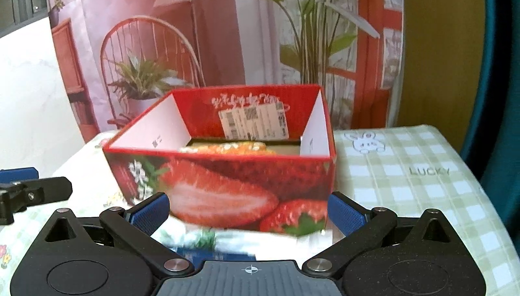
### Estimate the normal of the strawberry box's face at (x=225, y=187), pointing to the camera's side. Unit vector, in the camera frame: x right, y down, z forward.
x=-0.18, y=0.51, z=-0.84

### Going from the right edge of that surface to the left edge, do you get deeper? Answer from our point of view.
yes

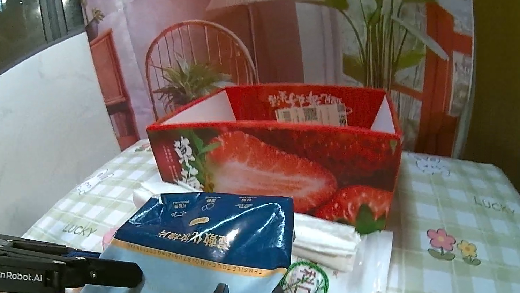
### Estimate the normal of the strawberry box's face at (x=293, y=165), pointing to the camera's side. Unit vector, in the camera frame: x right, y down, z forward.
x=-0.38, y=0.38, z=-0.84

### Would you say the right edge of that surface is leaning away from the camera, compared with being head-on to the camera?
no

